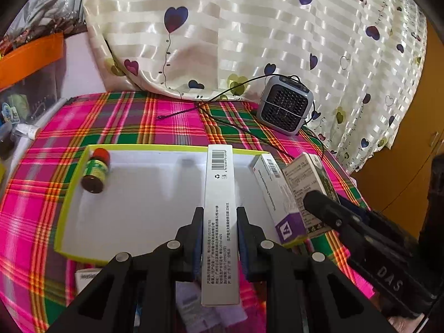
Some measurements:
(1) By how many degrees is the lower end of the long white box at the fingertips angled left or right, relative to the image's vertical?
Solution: Right by 1°
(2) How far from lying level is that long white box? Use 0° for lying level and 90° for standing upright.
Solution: 4°
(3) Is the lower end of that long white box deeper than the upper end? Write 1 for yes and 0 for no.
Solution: 0
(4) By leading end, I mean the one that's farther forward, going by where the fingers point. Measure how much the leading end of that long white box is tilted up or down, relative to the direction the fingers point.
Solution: Up by 33°
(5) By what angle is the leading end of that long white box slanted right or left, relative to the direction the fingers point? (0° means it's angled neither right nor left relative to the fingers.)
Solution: Left by 1°
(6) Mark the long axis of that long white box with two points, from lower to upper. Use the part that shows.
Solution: column 222, row 306 and column 219, row 144
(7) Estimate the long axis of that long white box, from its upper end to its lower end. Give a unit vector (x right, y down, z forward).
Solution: (0.02, 0.75, -0.67)
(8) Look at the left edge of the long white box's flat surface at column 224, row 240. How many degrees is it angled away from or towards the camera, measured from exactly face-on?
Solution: Towards the camera by 4°
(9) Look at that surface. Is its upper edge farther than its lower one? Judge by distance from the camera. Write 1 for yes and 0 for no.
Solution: 1
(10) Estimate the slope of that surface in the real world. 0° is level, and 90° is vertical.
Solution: 12°
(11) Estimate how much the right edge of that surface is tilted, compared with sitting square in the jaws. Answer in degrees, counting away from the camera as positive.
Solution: 2
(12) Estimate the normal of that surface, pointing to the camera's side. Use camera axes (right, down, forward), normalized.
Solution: (0.06, -0.67, -0.74)
